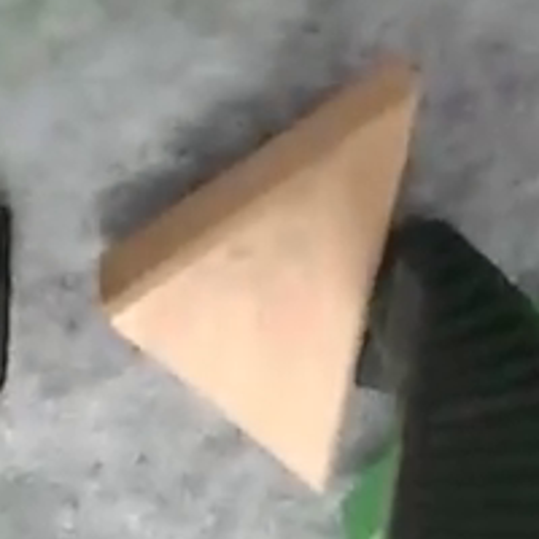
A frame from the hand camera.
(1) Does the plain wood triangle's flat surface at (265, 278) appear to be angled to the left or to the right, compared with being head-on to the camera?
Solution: Right
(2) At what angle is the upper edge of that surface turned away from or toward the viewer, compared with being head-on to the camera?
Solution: Toward by 48 degrees
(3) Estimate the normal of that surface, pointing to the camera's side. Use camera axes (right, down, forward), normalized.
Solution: (0.21, 0.72, -0.66)
